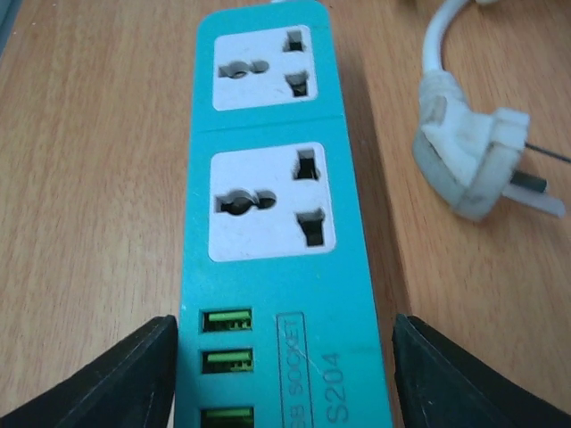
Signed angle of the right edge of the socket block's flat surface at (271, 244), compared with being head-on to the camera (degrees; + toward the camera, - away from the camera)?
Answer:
8
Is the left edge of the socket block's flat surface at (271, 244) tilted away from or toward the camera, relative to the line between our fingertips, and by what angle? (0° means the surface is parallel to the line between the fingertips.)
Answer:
away from the camera by 6 degrees
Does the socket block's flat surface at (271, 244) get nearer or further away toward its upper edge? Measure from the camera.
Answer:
further away
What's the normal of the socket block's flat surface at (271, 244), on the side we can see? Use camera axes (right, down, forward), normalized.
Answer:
(-0.10, -0.39, -0.92)
